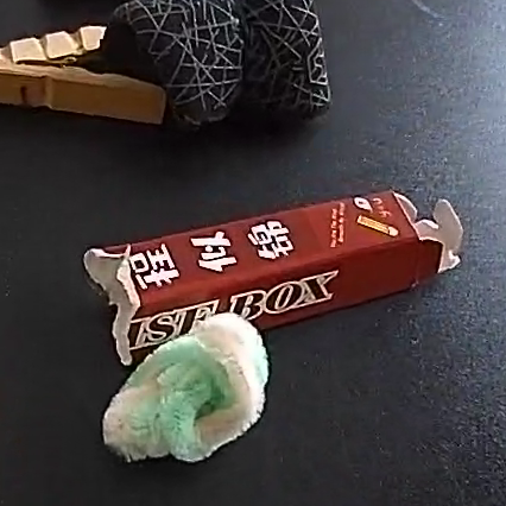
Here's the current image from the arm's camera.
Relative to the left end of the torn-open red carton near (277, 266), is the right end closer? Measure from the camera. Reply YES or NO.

NO

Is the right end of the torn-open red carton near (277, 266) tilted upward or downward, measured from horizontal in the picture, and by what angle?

Up by 12°.

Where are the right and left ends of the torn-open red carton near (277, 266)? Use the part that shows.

(461, 229) and (93, 305)

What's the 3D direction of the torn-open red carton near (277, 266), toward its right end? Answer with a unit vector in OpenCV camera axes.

[0.91, -0.18, 0.38]

